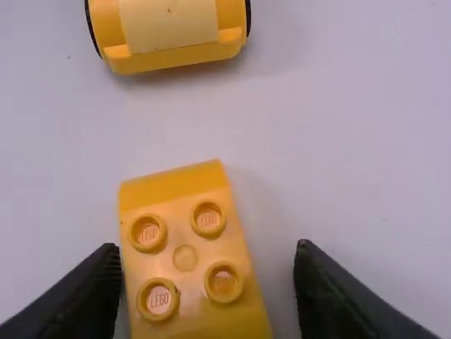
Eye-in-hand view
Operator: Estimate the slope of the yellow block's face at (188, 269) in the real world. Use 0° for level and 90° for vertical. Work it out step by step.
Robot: Normal (right, down, forward): [-0.02, -0.36, -0.93]
Up: [0.00, -0.39, -0.92]
Result: 2 degrees
